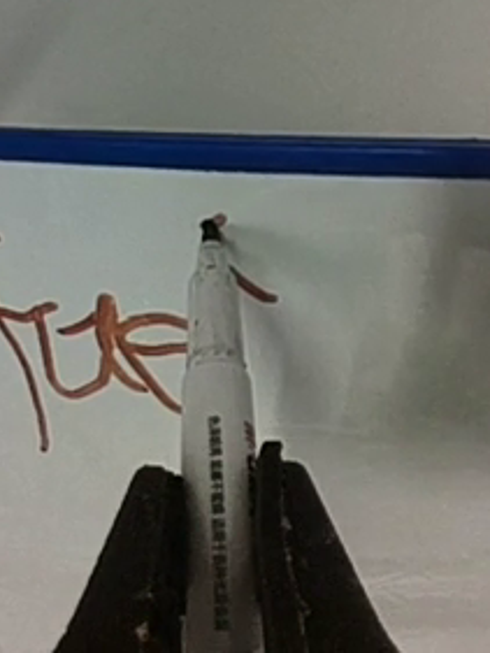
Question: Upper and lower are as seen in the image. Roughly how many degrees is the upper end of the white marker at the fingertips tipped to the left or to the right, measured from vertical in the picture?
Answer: Left by 1 deg.

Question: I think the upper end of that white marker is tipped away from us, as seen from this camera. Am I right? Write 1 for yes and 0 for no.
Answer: 1

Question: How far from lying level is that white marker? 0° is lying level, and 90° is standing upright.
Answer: 28 deg.

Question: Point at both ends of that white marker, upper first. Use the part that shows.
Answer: [213, 217] and [223, 652]

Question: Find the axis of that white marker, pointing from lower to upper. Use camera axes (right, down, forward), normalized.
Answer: [-0.04, -0.59, 0.80]

